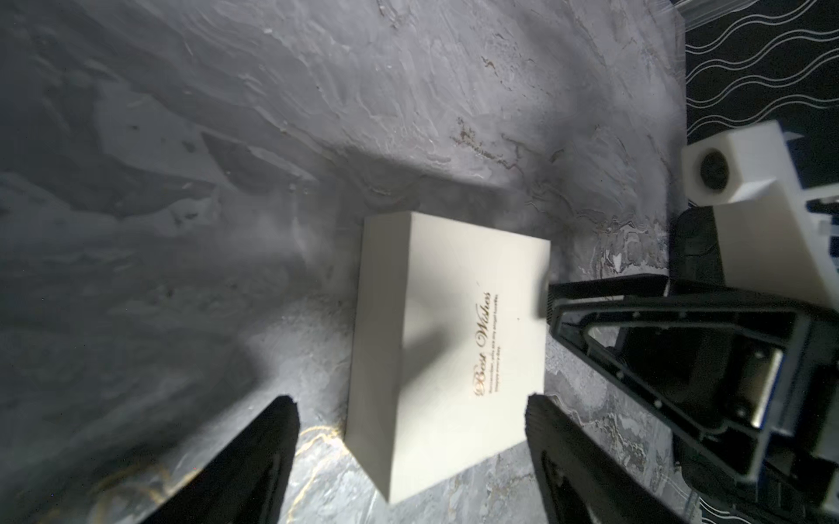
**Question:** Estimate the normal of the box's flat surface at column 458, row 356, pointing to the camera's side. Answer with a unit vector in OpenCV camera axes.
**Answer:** x=0.61, y=0.02, z=-0.79

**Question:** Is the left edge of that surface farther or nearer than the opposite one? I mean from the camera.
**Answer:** nearer

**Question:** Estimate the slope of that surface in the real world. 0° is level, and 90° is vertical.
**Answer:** 1°

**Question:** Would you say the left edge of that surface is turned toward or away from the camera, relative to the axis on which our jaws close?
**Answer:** toward

